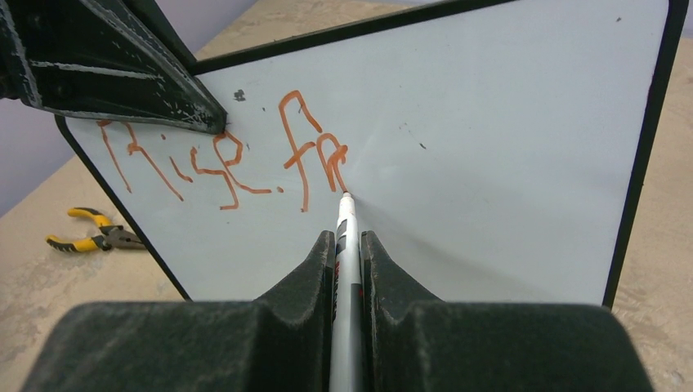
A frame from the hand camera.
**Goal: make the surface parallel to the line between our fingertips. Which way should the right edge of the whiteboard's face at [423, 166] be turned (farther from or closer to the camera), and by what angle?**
turn it farther from the camera by 8 degrees

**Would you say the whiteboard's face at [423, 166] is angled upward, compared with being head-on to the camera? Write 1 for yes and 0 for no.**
0

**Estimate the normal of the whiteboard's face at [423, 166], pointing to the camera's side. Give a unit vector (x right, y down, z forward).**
x=-0.16, y=0.57, z=-0.81

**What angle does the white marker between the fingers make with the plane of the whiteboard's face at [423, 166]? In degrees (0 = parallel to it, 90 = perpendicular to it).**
73 degrees

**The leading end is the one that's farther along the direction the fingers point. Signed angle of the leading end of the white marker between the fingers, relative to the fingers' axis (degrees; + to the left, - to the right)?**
1

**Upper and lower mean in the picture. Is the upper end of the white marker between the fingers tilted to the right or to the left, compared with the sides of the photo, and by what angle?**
0 degrees

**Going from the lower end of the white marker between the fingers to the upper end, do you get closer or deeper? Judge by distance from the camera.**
deeper

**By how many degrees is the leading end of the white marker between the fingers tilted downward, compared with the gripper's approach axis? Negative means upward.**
25

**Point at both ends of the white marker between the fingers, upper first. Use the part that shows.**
[347, 192] and [347, 391]

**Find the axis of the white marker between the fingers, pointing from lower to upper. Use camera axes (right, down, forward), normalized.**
x=0.00, y=-0.36, z=0.93

